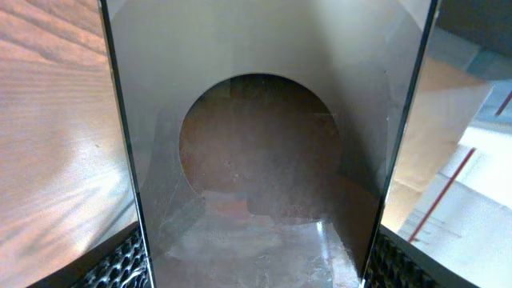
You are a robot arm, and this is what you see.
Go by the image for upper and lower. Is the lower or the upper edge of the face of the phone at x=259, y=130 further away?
the lower edge

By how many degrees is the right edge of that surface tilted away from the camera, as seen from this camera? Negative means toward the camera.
-2

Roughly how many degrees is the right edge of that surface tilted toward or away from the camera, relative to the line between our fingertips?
toward the camera by 2°

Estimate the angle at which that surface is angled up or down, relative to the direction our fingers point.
up by 2°

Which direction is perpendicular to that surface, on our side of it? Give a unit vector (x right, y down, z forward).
x=-0.04, y=0.41, z=-0.91

